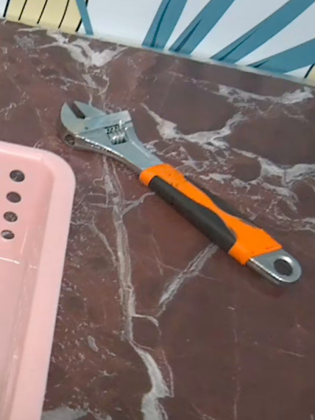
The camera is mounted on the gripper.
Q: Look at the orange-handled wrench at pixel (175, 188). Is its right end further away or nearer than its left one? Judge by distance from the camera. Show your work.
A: Ends: right (294, 283); left (67, 100)
Axis, left to right (right, down, forward): x=0.75, y=0.62, z=-0.25
Result: nearer
